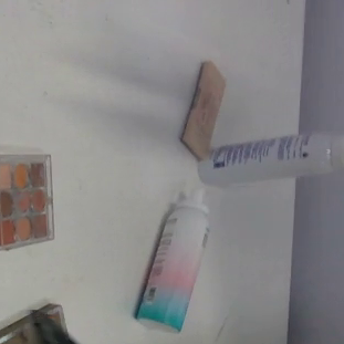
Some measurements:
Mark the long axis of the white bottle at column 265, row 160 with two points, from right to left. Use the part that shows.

column 343, row 148 and column 198, row 170

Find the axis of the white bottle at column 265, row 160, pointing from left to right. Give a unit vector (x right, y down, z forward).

[0.84, -0.11, -0.52]

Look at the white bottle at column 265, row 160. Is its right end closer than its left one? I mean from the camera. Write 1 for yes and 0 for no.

1

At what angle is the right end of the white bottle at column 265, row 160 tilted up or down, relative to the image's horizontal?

9° up

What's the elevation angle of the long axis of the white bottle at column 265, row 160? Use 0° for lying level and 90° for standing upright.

87°

